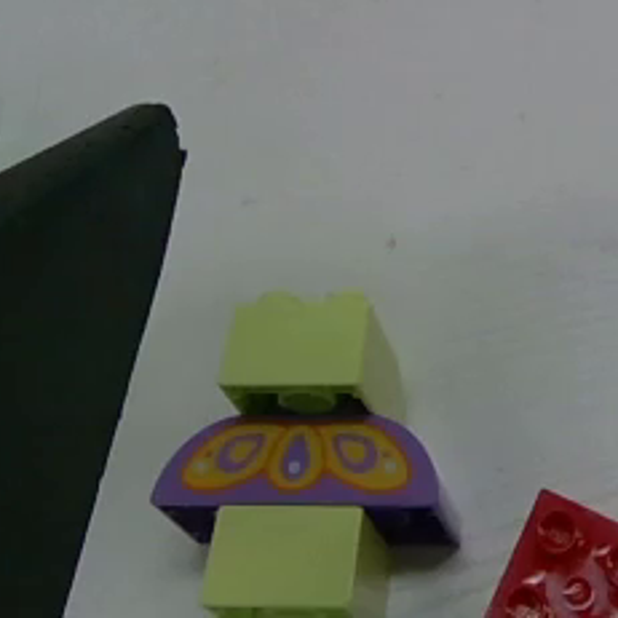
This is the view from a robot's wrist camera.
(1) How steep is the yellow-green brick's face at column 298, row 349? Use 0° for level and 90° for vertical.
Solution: 0 degrees.
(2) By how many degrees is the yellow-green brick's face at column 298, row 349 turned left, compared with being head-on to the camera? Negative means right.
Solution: 18
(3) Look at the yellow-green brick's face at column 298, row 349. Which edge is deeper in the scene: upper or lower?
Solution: Upper.
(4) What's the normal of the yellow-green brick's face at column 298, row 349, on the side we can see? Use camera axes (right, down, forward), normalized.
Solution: [-0.27, -0.45, -0.85]
